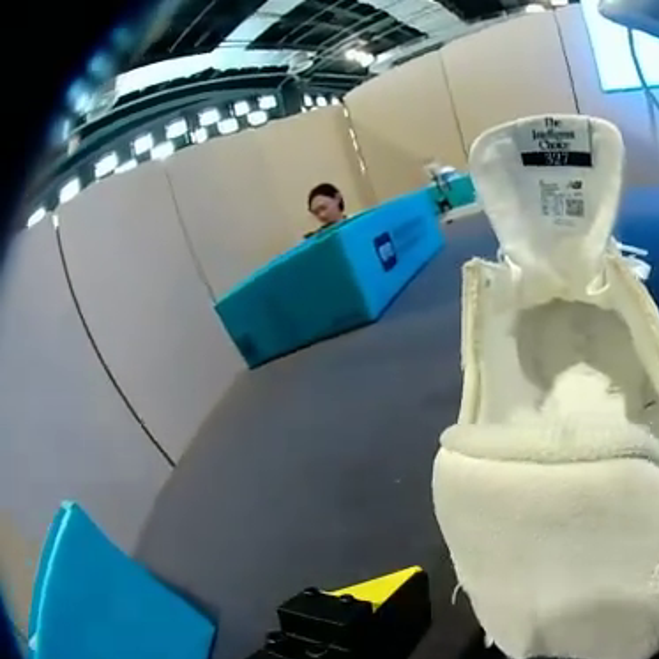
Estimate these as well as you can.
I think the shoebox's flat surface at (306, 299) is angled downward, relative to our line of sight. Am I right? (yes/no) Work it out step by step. Normal (right, down, forward): (-0.43, 0.53, -0.73)
Result: Yes.
